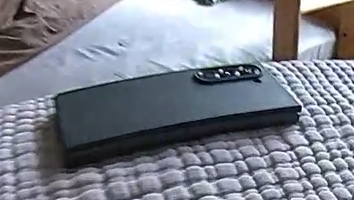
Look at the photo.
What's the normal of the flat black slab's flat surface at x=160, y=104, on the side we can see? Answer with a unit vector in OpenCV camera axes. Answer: (0.02, -0.84, -0.55)
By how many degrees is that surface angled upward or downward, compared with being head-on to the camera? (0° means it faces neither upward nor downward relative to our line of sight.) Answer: Up by 56°
